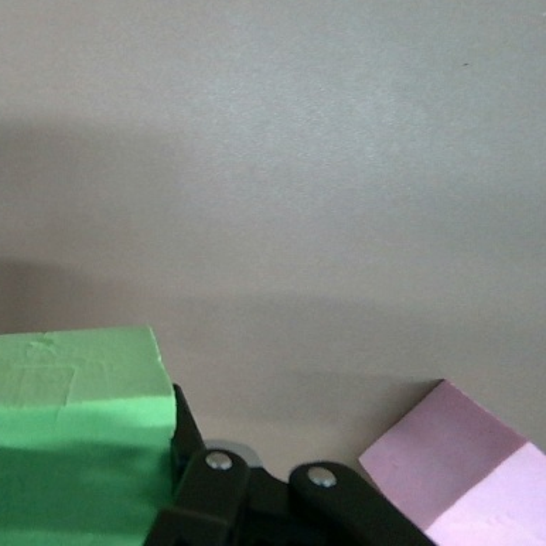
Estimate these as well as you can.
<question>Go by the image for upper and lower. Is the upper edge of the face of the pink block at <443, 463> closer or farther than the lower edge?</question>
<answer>Farther</answer>
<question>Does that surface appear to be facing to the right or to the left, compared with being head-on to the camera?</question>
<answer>To the left</answer>
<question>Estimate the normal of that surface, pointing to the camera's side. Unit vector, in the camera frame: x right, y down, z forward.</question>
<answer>[-0.68, -0.63, -0.37]</answer>
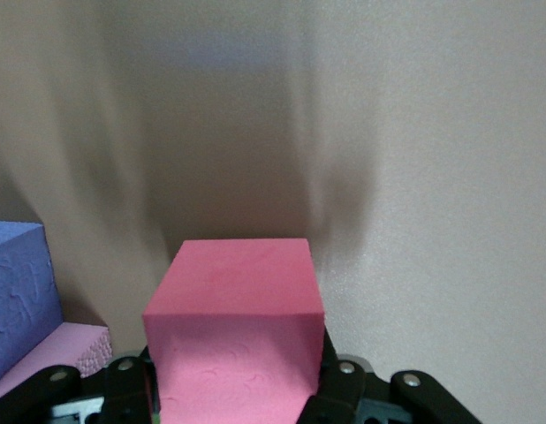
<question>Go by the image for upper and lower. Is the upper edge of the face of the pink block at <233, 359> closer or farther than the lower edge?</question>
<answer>Closer</answer>
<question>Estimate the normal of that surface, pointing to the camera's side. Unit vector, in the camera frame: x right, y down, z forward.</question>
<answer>[-0.01, 0.33, -0.94]</answer>
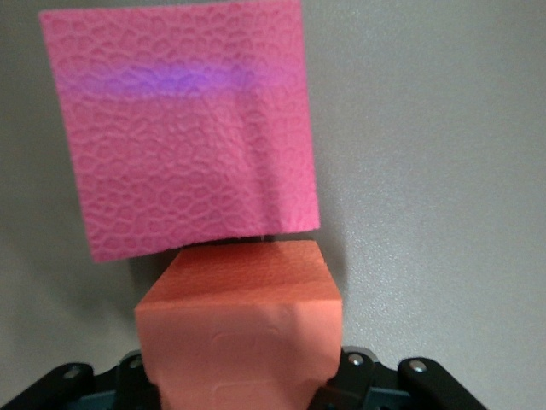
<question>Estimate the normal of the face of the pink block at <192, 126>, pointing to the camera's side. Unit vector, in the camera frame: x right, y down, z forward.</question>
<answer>[0.13, 0.14, -0.98]</answer>
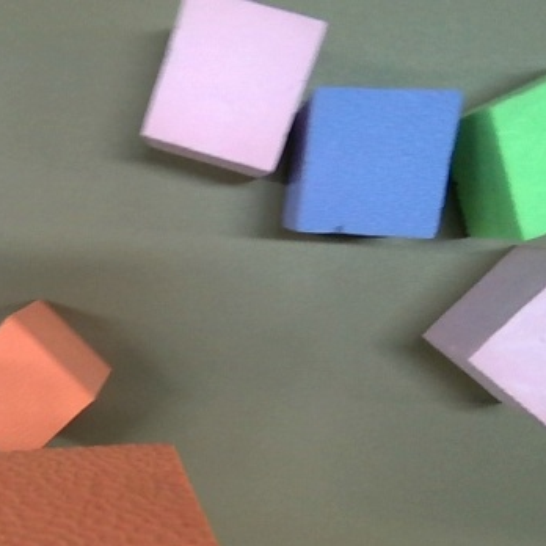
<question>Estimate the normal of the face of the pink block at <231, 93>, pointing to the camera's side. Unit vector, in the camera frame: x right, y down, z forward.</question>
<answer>[0.13, 0.12, -0.98]</answer>
